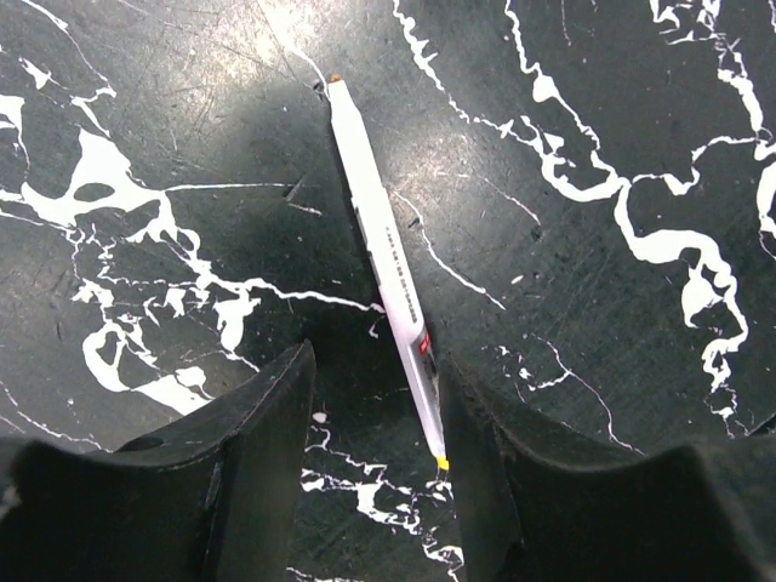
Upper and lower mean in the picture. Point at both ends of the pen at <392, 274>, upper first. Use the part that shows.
<334, 75> and <448, 469>

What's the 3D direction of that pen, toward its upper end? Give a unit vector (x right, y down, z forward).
x=-0.27, y=-0.89, z=-0.37

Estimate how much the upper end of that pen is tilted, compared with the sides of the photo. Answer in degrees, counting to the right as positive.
-16

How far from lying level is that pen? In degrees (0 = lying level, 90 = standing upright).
1°

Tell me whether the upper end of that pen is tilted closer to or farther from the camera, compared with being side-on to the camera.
closer

